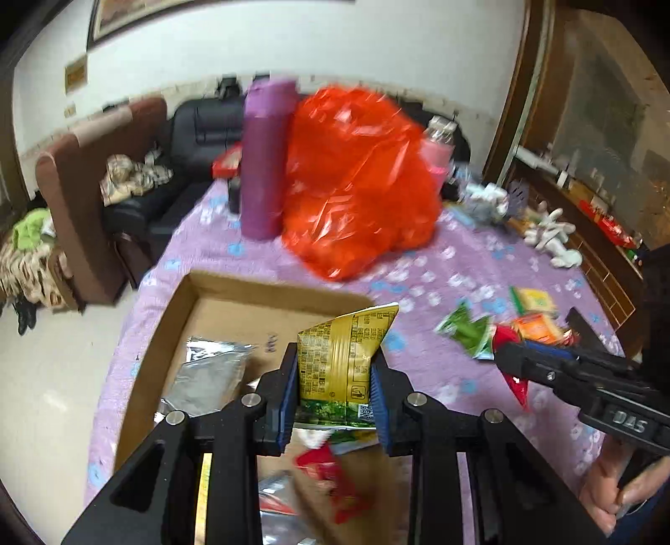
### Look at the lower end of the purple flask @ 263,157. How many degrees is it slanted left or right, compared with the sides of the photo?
4° left

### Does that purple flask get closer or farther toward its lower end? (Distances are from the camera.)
farther

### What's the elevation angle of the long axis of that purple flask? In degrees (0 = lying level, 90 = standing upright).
78°

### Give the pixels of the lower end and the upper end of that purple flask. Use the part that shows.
260,240 and 272,77

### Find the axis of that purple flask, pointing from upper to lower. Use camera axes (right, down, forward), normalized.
[-0.15, 0.82, 0.56]

